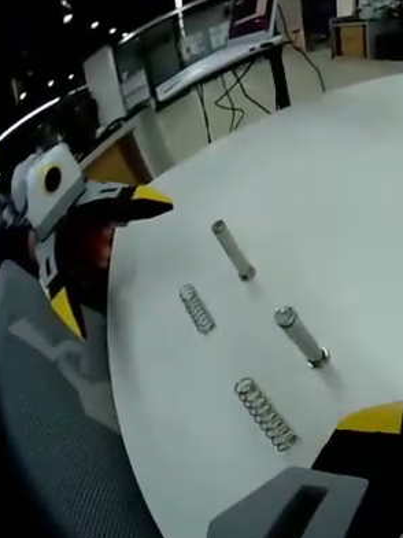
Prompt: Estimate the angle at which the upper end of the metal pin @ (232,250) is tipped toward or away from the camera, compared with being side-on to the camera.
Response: Toward by 38 degrees.

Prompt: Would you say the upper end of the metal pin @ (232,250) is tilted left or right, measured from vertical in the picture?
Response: Left.

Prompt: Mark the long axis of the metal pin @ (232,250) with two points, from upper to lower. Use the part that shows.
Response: (215,222) and (251,278)

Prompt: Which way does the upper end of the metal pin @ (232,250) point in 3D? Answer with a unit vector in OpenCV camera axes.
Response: (-0.54, -0.60, -0.59)

